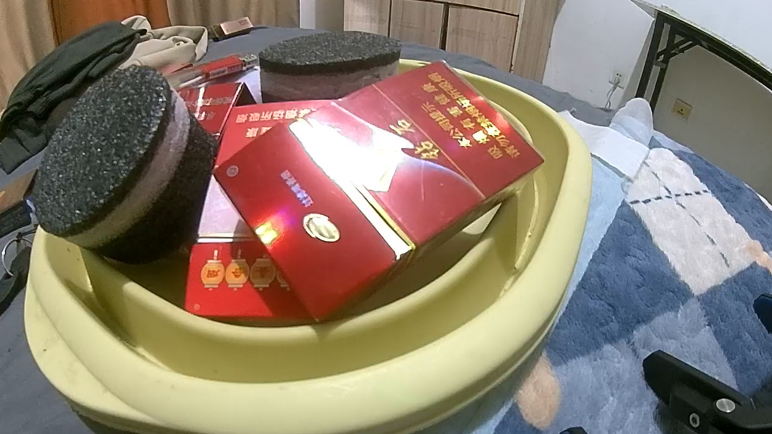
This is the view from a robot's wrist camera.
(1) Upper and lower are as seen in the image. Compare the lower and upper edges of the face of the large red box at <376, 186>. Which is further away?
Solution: Upper
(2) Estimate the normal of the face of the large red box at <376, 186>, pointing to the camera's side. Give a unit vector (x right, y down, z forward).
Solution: [0.06, -0.40, -0.92]
